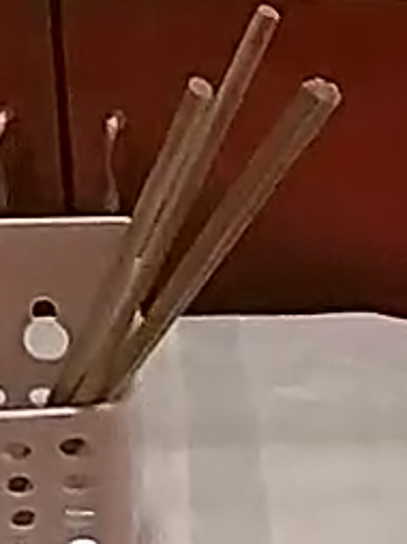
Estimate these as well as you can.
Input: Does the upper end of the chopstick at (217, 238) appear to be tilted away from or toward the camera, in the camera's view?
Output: toward
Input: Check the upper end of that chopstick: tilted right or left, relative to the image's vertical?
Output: right
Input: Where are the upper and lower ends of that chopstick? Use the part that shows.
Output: (330, 81) and (102, 394)
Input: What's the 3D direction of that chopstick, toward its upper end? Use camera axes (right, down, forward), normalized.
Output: x=0.47, y=-0.64, z=-0.60
